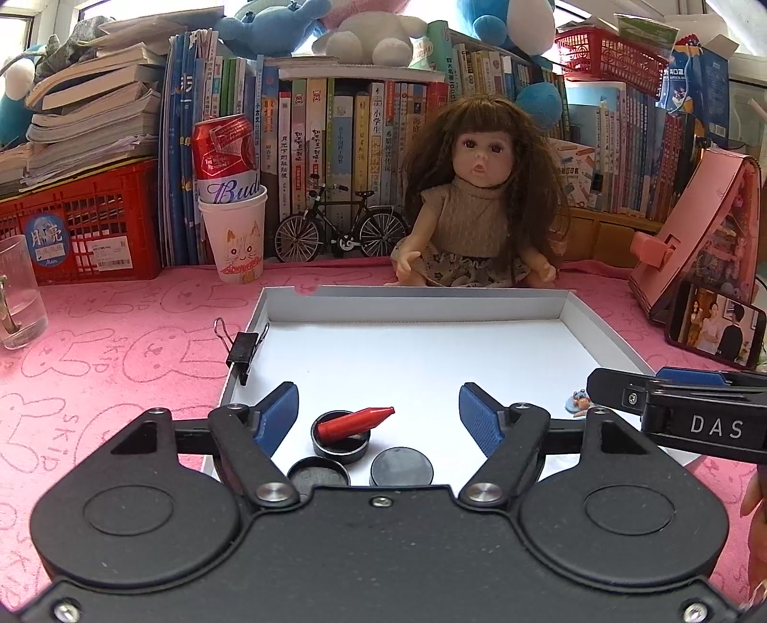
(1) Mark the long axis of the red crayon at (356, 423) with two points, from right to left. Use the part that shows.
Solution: (394, 409) and (318, 436)
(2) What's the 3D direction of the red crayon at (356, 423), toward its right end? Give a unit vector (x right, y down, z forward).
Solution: [0.93, -0.35, 0.07]
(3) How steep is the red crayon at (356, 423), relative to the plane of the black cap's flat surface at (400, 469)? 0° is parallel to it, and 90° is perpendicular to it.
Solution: 18°
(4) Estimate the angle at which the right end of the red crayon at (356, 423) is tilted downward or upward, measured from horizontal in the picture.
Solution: 20° upward
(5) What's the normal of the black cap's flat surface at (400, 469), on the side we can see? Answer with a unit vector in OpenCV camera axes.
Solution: [0.05, -0.84, -0.53]
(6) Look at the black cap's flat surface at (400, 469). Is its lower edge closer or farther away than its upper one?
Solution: closer
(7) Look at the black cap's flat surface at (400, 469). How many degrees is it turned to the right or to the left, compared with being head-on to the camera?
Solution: 6° to the right
